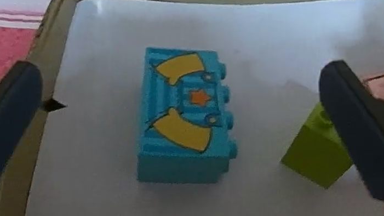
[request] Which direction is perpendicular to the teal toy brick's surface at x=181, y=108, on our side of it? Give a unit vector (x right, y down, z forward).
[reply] (0.13, -0.55, -0.82)
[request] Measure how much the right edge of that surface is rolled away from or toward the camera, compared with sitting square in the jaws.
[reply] away by 5°
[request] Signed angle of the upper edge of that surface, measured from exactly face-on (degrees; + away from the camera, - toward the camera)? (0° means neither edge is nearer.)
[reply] 34
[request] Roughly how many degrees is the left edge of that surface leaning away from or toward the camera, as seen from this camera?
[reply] toward by 7°
